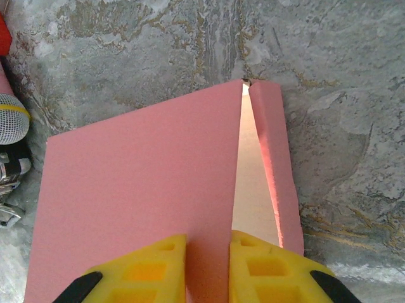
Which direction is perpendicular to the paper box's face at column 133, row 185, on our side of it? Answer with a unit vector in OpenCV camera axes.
[-0.63, -0.16, -0.75]
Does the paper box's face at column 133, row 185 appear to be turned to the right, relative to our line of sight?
No
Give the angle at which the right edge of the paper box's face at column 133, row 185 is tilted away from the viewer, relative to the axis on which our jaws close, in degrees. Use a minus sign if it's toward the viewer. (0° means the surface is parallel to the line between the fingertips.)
-39
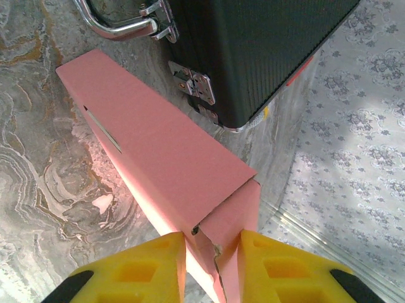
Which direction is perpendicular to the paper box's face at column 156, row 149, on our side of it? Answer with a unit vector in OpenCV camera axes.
[-0.09, -0.61, -0.79]
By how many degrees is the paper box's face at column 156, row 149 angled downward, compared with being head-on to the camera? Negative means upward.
-39
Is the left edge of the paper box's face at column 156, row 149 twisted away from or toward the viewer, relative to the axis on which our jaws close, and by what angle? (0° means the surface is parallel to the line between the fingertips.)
4 degrees away from the viewer
